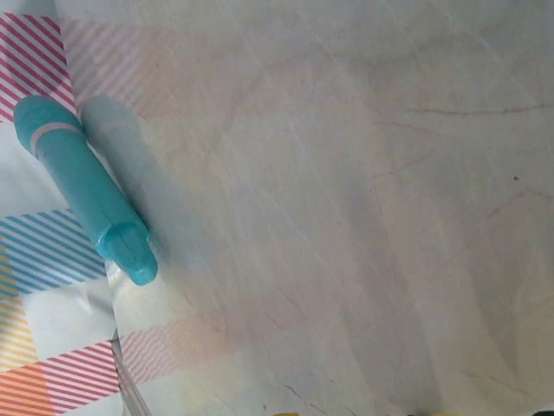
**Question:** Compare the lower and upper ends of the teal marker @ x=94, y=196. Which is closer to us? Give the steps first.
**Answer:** Ends: upper x=26, y=97; lower x=152, y=280
Axis, lower to upper (right, down, forward): x=-0.55, y=-0.53, z=0.65
Result: The lower end

